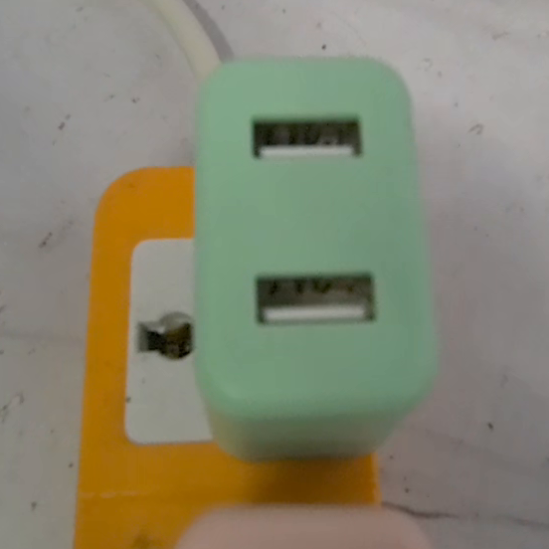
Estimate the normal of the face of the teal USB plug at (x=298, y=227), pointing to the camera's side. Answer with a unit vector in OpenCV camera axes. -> [-0.01, -0.31, -0.95]
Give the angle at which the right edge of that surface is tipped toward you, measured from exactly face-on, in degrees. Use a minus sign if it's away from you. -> -2
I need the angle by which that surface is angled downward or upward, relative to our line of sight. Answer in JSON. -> {"direction": "up", "degrees": 22}
